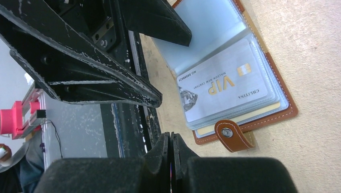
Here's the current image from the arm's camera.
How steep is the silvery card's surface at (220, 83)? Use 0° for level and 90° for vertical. 3°.
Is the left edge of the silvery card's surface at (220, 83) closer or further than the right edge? Further.
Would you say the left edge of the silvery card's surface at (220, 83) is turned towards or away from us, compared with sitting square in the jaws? Away from us.
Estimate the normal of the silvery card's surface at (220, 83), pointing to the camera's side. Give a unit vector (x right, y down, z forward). x=-0.69, y=-0.06, z=-0.72
